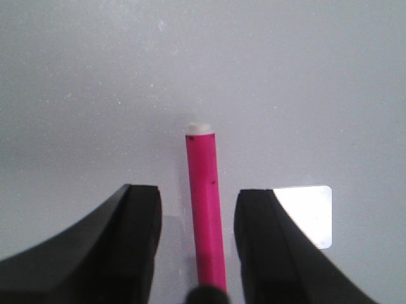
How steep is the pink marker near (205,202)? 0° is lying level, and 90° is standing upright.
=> 2°.
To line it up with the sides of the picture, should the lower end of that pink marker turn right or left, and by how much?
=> Turn it left by 5°.
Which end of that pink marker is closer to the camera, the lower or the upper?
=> The upper end.
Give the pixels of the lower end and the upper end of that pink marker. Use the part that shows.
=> (212,292) and (199,122)
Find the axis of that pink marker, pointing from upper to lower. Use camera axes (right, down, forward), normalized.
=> (0.08, 0.99, 0.15)
